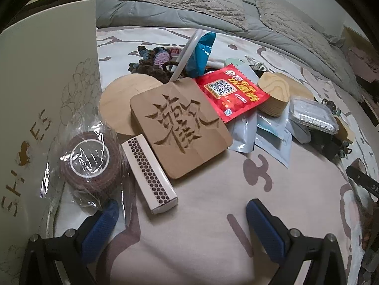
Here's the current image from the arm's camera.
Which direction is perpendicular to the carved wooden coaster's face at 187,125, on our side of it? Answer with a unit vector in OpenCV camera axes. [0.24, -0.29, -0.93]
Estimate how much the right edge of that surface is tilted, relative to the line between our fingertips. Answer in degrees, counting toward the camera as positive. -10
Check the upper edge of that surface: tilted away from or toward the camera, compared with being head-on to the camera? Away.
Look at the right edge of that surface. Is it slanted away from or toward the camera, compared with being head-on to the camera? Away.
